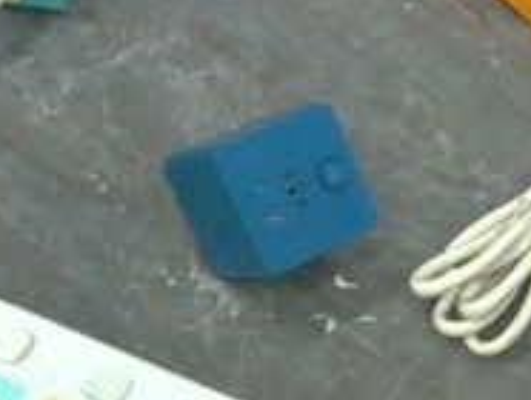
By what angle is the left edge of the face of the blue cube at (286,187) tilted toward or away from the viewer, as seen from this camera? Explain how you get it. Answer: Normal (right, down, forward): (0.39, -0.05, -0.92)
Result: 24 deg toward the viewer.
